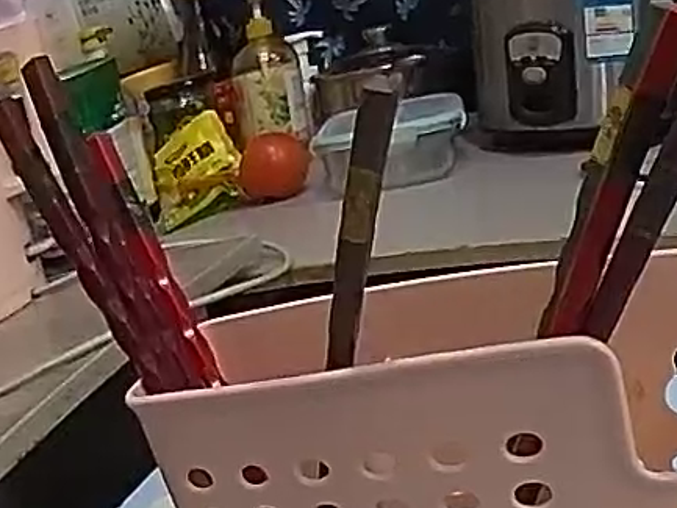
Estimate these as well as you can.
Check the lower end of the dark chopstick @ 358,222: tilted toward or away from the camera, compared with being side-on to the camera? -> away from the camera
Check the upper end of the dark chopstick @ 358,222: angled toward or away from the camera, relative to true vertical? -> toward the camera
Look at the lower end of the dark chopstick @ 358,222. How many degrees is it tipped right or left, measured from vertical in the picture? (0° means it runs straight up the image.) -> 9° left
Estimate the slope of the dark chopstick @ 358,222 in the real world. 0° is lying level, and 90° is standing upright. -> 59°
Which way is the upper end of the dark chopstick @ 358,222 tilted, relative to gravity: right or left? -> right
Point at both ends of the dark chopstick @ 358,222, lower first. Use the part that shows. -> 337,370 and 384,76
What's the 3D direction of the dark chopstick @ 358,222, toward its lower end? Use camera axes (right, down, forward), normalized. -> (-0.07, 0.77, 0.64)
